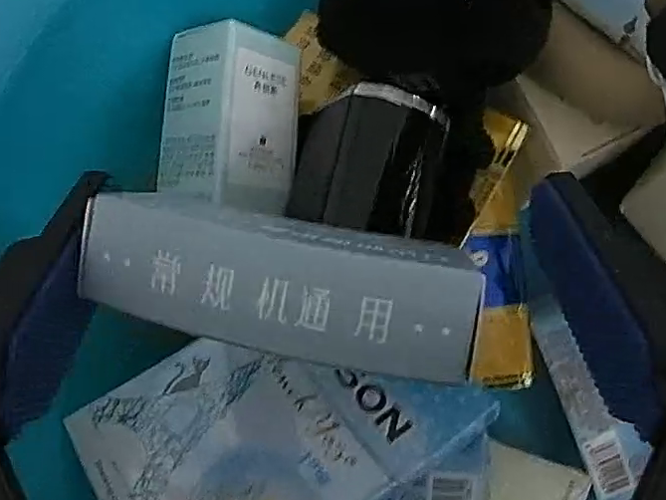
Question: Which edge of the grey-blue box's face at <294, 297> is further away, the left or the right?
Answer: The left edge

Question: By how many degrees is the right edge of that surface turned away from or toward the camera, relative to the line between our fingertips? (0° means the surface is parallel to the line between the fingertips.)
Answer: Toward the camera by 8°

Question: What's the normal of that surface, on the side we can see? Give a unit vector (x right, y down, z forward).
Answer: x=-0.12, y=0.00, z=-0.99

